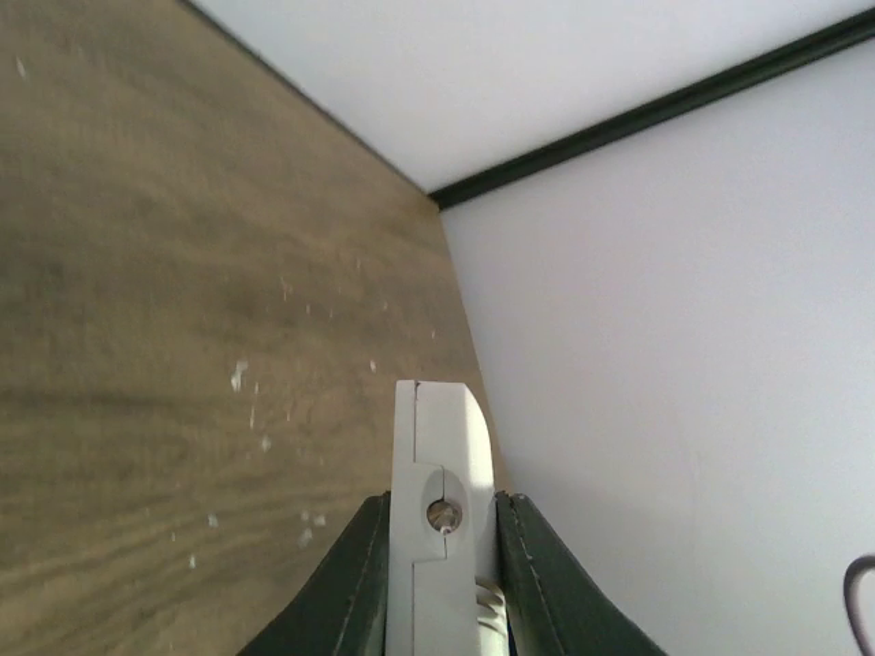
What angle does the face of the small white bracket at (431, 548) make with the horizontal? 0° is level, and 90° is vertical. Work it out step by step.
Normal (right, down, forward): (-0.04, -0.55, -0.83)
Up: (0.89, -0.30, -0.34)
Result: 65°

